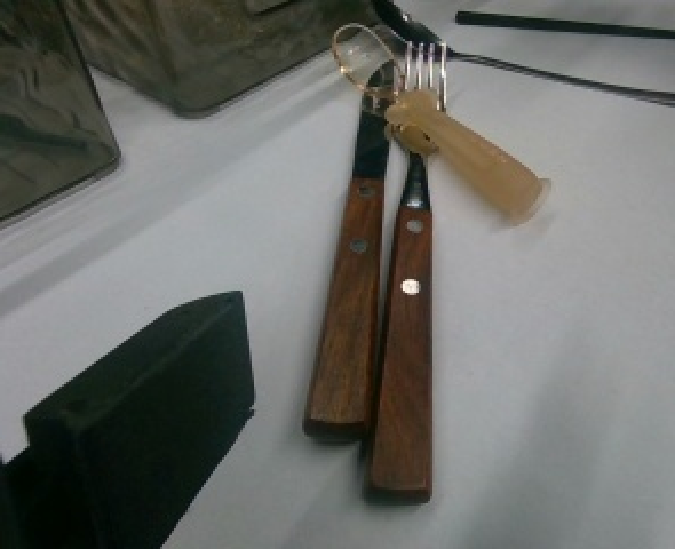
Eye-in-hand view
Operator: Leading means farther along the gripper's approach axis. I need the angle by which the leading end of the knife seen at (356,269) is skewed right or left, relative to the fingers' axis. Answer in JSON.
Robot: {"direction": "left", "degrees": 2}
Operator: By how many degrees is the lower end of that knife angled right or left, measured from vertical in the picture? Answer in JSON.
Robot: {"direction": "left", "degrees": 7}
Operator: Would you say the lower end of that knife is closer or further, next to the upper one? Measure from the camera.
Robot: Closer
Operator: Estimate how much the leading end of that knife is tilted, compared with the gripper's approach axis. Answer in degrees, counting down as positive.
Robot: -29
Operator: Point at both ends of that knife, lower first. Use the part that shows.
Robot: (334,440) and (378,98)
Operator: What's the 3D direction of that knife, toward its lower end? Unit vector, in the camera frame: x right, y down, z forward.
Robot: [-0.12, 0.72, -0.68]
